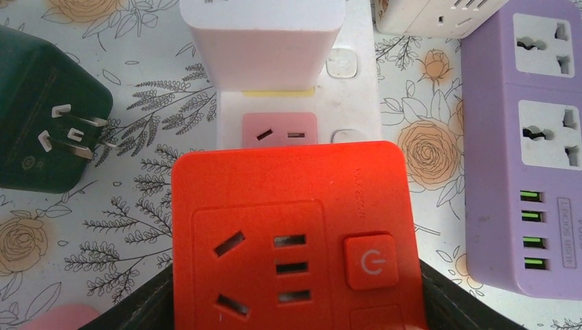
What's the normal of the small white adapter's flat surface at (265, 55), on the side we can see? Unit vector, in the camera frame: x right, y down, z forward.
(0.05, 0.99, -0.13)
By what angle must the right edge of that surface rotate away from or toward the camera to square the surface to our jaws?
turn it 2 degrees toward the camera
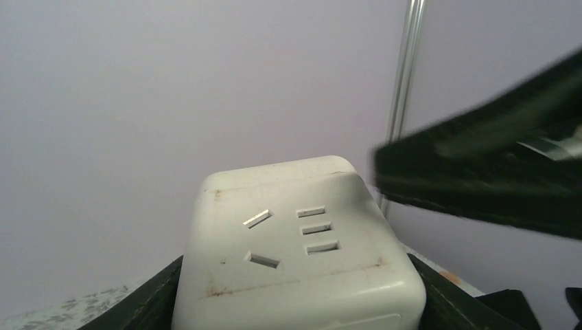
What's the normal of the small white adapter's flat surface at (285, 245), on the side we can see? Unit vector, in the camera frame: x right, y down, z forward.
(-0.08, -0.83, -0.55)
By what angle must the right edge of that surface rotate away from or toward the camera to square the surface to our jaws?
turn it 3 degrees away from the camera
